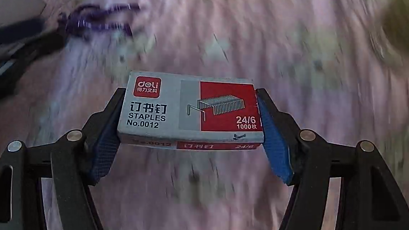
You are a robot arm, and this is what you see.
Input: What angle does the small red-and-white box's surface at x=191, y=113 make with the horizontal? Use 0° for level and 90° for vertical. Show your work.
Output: Normal (right, down, forward): [0.13, -0.45, -0.88]
Up: [-0.19, -0.14, -0.97]
Result: 26 degrees
